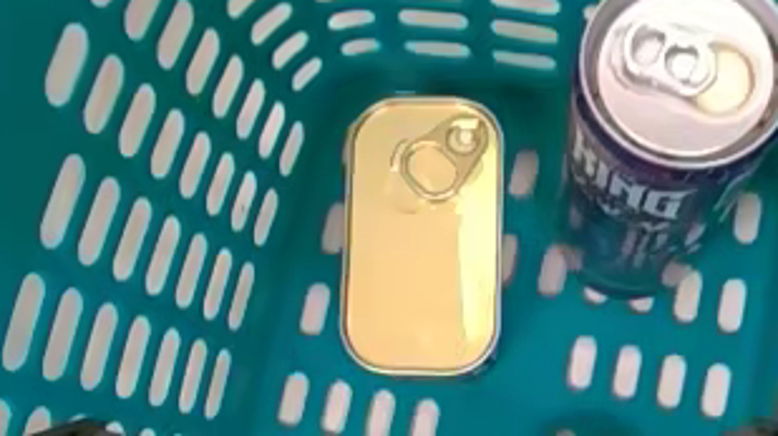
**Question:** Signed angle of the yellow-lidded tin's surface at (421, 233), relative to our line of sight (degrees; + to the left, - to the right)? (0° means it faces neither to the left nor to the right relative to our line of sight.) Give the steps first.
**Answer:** Normal (right, down, forward): [-0.13, -0.27, -0.96]
Result: 6

